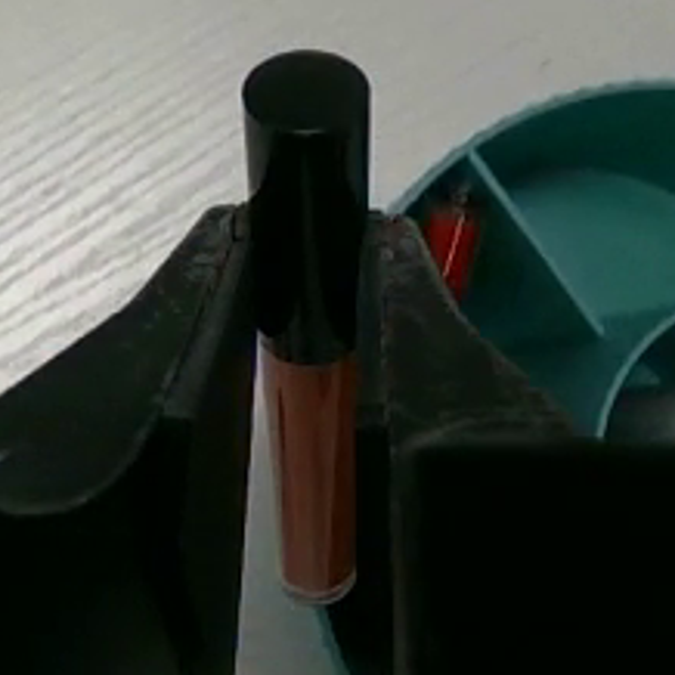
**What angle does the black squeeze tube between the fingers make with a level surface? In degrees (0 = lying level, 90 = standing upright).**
51°.

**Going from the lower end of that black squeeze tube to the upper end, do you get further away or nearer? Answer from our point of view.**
Nearer.

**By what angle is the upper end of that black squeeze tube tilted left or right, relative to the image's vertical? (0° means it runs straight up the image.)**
Left by 1°.

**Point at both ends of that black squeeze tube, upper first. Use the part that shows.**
(x=307, y=51) and (x=314, y=602)

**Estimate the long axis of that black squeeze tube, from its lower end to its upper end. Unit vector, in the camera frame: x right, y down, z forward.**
x=0.00, y=-0.68, z=-0.73

